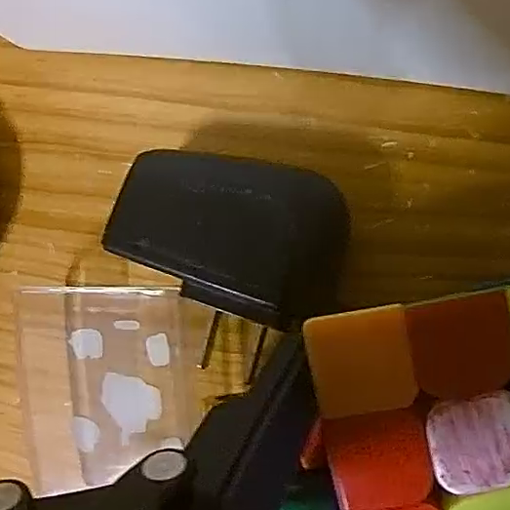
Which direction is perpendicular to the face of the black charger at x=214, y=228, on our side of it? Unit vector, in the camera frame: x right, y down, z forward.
[-0.23, -0.18, -0.96]

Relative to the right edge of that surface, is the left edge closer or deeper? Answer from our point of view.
deeper

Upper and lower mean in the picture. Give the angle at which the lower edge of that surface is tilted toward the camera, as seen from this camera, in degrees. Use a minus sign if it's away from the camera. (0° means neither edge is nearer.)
14

